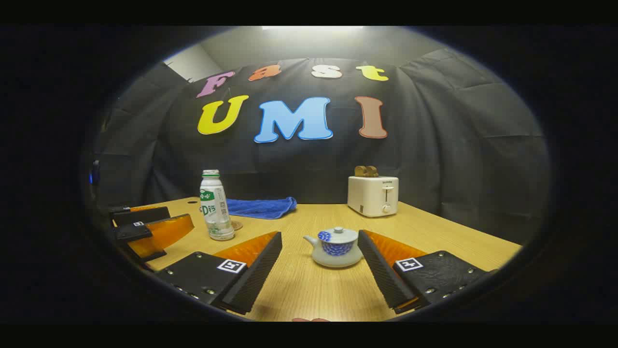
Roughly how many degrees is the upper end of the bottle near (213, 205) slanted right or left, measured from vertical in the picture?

11 deg left.

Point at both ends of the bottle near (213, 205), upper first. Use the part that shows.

(209, 169) and (222, 240)

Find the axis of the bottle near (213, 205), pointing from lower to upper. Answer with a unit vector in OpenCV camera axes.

(-0.05, -1.00, -0.04)

